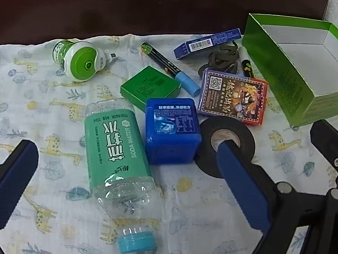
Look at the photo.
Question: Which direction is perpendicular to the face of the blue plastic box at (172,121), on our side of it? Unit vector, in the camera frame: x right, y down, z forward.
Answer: [0.09, -0.55, -0.83]

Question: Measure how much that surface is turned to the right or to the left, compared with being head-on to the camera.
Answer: 7° right

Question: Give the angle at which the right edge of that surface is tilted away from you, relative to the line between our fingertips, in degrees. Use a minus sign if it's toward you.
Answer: -4

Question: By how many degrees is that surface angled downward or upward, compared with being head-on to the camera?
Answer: 35° up

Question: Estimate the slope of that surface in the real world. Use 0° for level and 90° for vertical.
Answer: 1°

